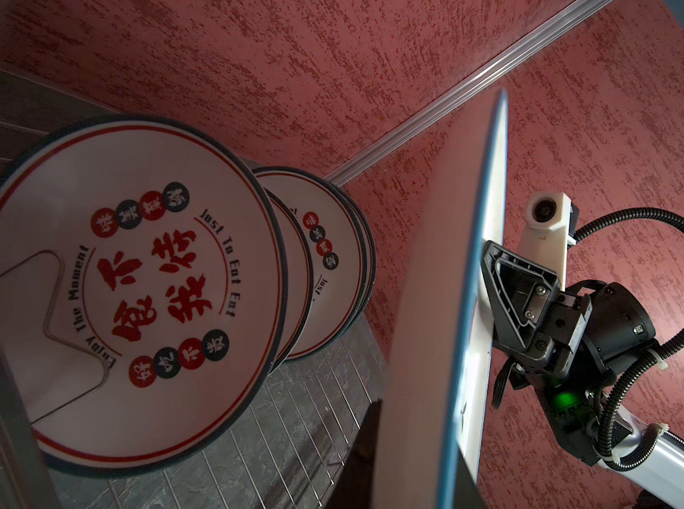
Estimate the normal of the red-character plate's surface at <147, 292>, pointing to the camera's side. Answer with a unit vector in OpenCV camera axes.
x=-0.21, y=-0.06, z=-0.98
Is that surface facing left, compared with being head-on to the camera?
yep
